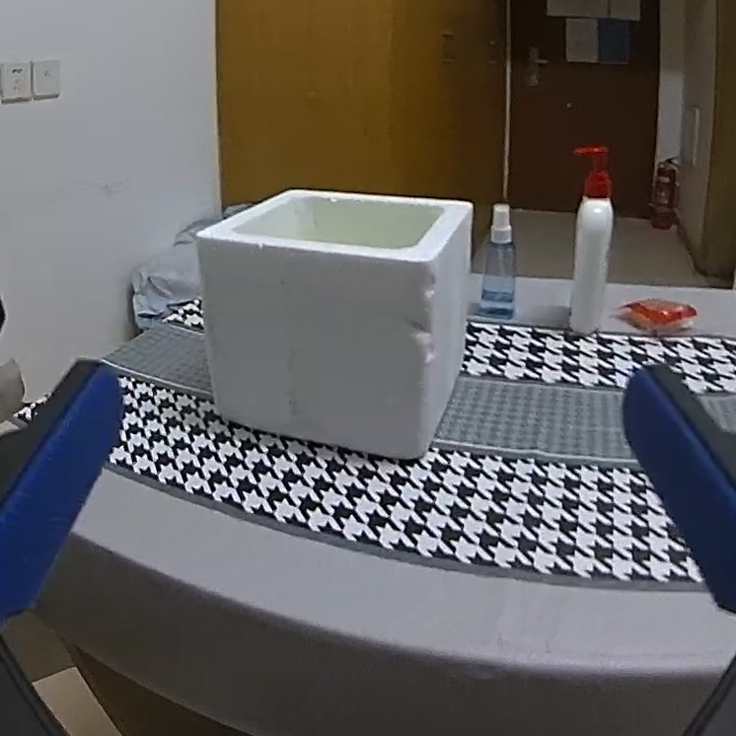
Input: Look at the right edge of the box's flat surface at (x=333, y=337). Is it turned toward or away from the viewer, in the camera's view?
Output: toward
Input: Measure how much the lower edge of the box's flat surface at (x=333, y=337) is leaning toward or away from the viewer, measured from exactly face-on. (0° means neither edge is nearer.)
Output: 26° away
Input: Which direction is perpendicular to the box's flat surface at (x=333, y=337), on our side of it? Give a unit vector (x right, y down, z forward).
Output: (-0.30, 0.45, -0.84)
